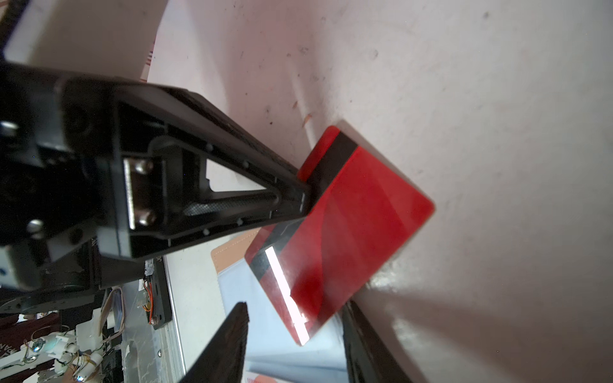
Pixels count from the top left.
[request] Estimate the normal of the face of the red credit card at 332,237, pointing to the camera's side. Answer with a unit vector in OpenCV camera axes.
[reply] x=-0.57, y=0.01, z=-0.82
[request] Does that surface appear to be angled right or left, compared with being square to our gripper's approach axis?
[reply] left
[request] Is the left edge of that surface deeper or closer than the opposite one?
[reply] deeper
